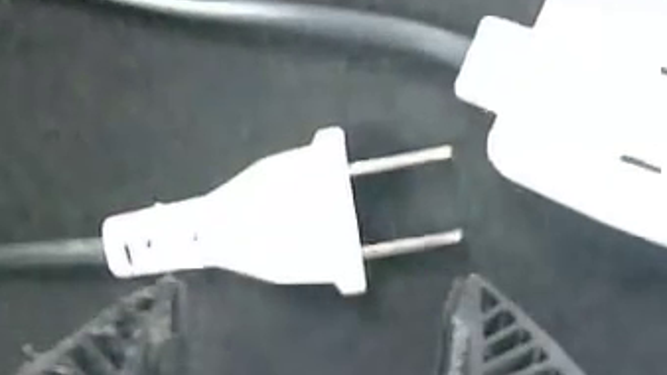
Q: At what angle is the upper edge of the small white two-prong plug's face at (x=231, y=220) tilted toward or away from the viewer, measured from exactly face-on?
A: toward by 13°
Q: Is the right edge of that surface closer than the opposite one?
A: yep
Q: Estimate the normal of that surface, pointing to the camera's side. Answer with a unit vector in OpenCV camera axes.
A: x=-0.23, y=0.18, z=-0.96
